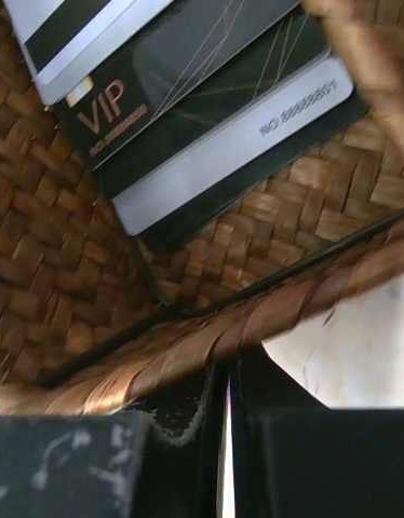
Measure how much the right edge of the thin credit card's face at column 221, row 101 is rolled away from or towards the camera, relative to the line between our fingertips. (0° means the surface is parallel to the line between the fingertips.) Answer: 21° towards.
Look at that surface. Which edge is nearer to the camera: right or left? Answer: Right.
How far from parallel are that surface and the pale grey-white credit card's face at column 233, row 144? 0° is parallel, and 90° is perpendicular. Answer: 1°.
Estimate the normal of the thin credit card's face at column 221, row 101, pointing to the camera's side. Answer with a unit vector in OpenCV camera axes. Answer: [-0.43, 0.15, -0.89]
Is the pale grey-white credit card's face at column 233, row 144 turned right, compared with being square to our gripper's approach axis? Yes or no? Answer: No.
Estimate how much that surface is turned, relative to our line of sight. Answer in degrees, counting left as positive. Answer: 21
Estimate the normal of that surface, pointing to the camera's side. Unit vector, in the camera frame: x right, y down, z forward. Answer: [-0.42, 0.17, -0.89]
